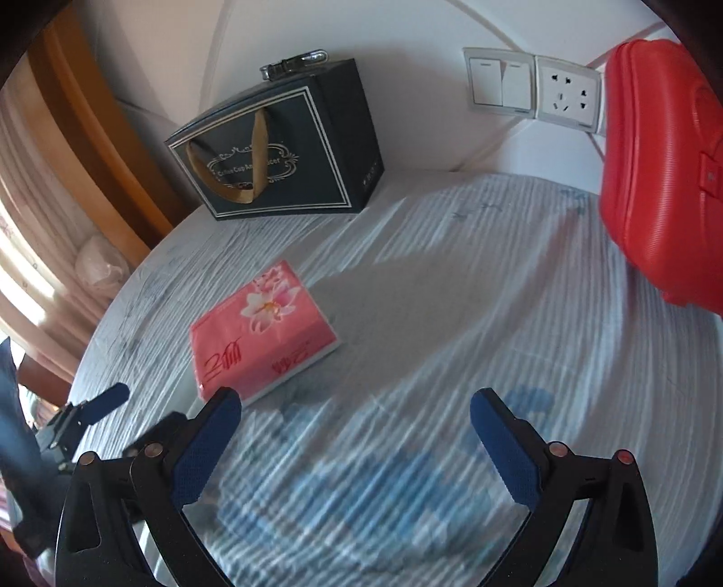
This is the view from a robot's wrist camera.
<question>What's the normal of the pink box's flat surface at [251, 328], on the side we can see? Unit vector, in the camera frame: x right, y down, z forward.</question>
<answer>[-0.22, -0.57, -0.79]</answer>
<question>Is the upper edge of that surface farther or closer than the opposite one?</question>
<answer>farther</answer>
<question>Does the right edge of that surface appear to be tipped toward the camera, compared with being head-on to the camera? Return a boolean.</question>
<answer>true</answer>
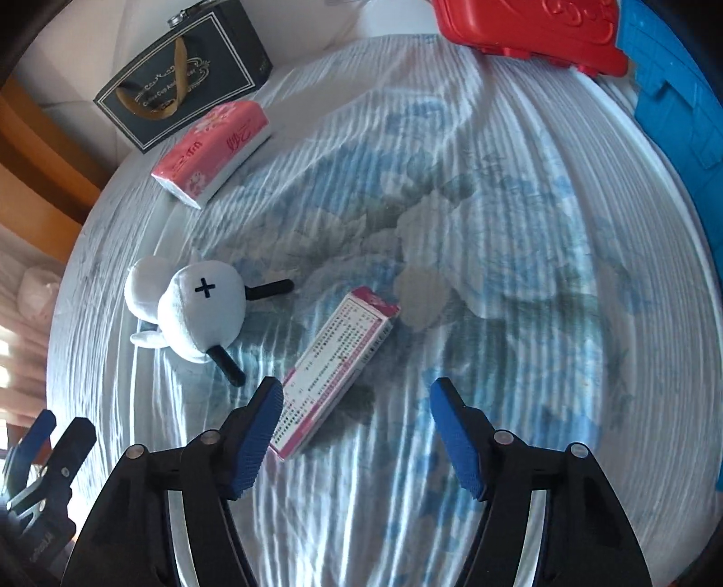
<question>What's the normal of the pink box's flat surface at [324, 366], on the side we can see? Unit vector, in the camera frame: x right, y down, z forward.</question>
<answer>[-0.23, -0.34, -0.91]</answer>
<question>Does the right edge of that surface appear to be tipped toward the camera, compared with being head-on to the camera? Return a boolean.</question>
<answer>true</answer>
